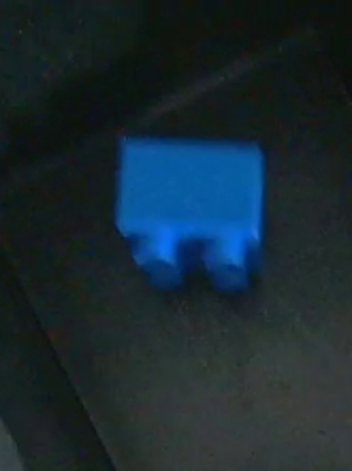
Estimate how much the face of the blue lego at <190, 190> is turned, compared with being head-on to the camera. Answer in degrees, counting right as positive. -6
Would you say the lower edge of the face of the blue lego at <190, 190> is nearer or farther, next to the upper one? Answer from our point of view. Nearer.
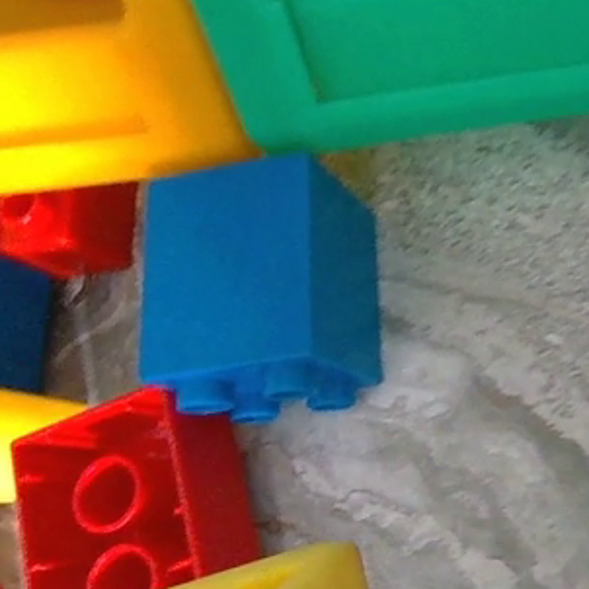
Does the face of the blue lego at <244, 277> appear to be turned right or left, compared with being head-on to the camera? Left.
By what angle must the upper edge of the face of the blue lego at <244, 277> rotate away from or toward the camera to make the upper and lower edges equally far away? Turn it 19 deg toward the camera.
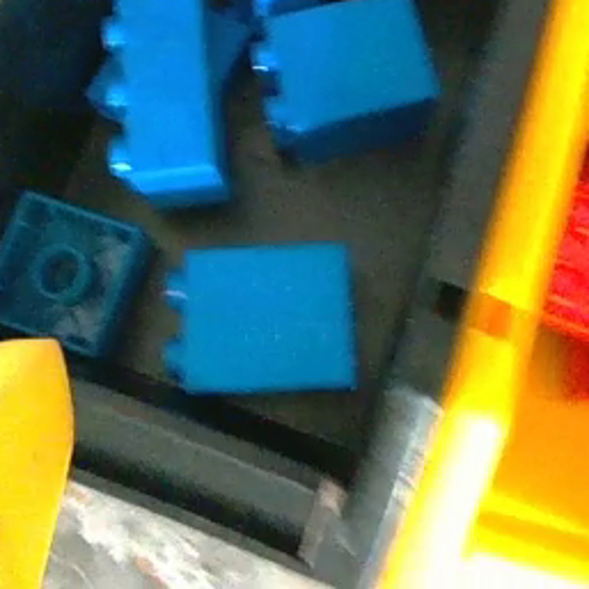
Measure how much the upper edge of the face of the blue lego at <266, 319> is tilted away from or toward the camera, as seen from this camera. 6 deg away from the camera.
